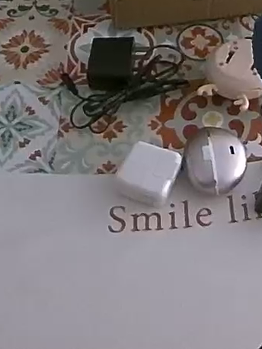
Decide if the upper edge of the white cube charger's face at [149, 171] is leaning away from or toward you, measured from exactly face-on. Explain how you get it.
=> Normal (right, down, forward): [-0.04, -0.41, -0.91]
Result: Away.
